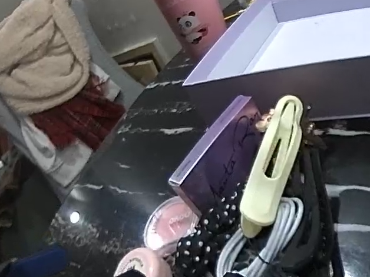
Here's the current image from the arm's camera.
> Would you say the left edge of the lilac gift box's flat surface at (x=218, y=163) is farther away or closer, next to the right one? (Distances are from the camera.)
closer
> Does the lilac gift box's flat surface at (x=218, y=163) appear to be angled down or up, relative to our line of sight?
down
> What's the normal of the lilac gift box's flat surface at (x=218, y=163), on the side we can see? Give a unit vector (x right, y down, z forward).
[0.55, 0.11, -0.82]
